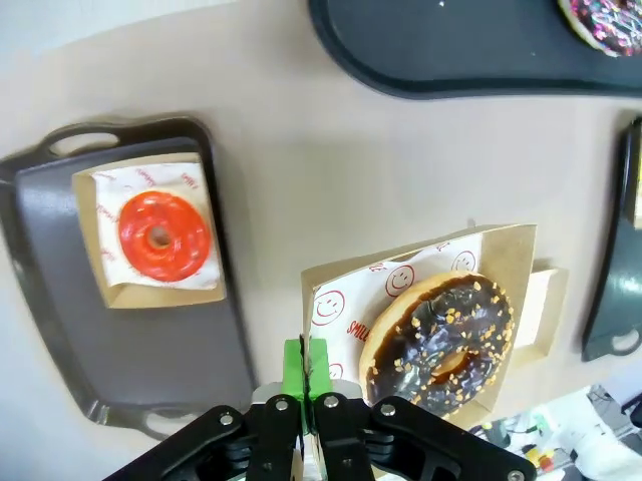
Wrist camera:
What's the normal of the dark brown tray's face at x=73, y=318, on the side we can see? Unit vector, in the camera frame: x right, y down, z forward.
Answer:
[0.08, 0.35, -0.93]
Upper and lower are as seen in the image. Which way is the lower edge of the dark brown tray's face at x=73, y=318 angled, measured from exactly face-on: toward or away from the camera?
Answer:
away
